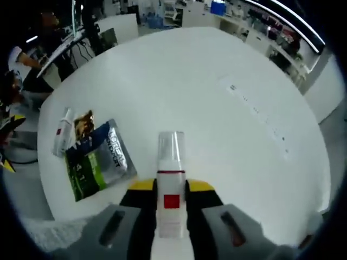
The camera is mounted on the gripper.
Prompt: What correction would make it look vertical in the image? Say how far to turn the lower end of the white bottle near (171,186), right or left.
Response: turn it 2 degrees left

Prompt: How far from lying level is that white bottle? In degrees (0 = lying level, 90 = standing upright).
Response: 6 degrees

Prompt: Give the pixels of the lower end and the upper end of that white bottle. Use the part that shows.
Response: (172,238) and (169,131)

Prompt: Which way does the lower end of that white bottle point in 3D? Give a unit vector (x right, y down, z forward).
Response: x=0.03, y=0.95, z=-0.30

